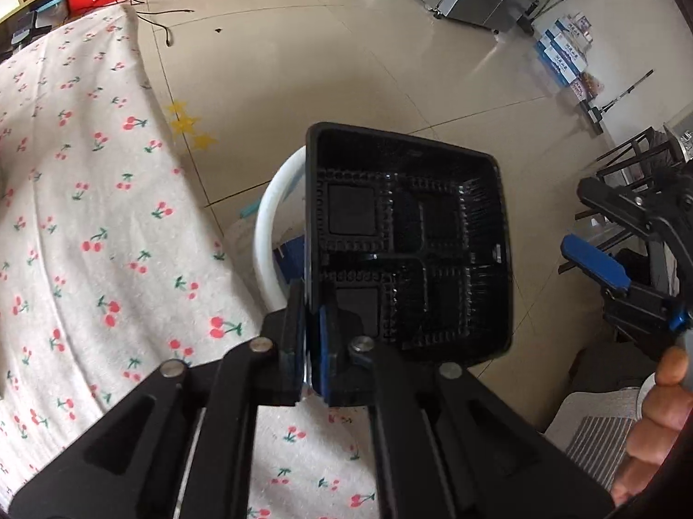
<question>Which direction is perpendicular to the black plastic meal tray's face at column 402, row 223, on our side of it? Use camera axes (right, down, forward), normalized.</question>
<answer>(0.28, -0.06, -0.96)</answer>
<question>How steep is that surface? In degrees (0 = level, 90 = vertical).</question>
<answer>9 degrees</answer>
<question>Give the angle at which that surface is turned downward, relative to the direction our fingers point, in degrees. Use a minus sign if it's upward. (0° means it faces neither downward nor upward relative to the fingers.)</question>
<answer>-27</answer>
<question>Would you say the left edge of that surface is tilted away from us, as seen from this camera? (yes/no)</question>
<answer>no</answer>
